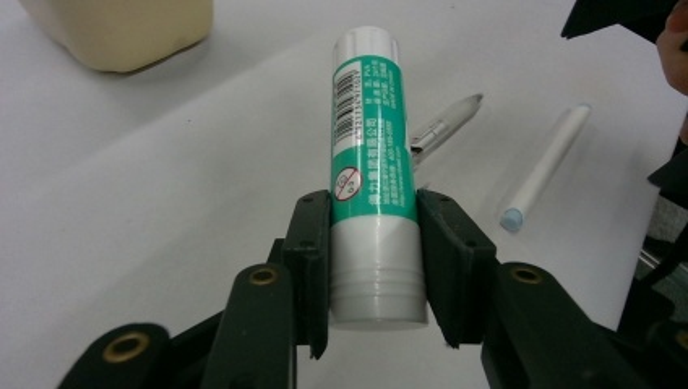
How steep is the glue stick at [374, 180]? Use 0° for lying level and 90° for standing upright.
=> 5 degrees.
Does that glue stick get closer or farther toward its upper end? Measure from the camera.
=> Farther.
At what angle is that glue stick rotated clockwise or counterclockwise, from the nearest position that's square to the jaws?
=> CCW by 1 degree.
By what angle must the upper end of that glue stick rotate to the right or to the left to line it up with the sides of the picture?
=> Turn it right by 3 degrees.
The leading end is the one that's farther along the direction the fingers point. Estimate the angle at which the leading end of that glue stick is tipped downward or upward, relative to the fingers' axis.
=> Up by 48 degrees.
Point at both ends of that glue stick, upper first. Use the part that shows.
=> [365, 26] and [382, 328]
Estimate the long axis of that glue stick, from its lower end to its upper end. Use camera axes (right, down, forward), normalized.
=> x=-0.01, y=-0.91, z=0.41
